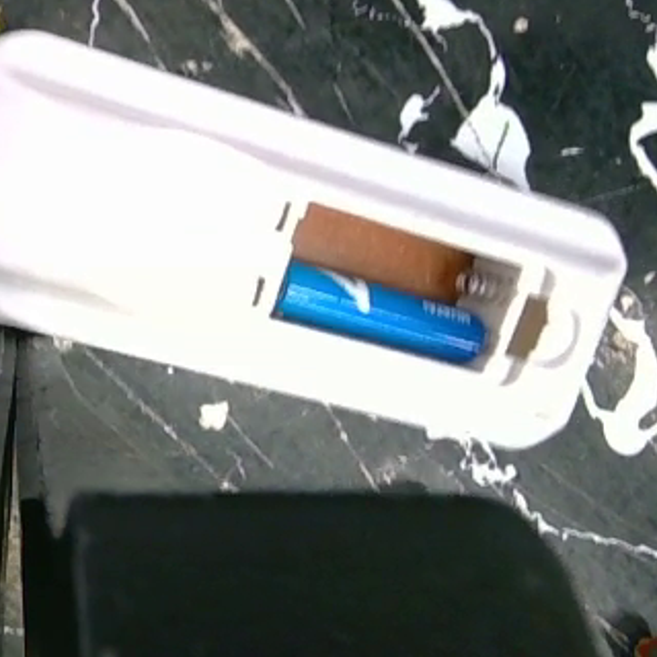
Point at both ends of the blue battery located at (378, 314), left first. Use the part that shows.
(282, 285) and (483, 346)
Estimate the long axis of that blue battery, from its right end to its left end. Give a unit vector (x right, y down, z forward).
(-0.84, -0.25, -0.49)
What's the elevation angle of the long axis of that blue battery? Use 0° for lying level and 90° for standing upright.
4°
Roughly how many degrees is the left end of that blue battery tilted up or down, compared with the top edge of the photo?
17° up
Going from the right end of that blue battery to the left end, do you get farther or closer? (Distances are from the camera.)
closer
